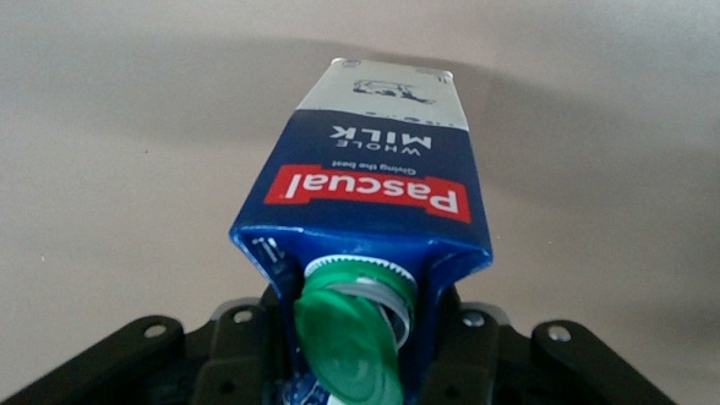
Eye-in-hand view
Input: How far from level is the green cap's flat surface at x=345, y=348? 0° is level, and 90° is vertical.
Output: 20 degrees
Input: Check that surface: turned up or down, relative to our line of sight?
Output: Down
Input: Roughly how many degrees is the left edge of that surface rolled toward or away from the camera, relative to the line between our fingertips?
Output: 20 degrees away
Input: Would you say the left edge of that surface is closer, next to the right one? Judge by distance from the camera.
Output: No
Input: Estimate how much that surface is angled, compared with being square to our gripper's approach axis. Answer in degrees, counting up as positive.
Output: -6
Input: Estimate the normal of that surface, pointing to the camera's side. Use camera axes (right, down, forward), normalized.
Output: (-0.40, 0.35, -0.85)
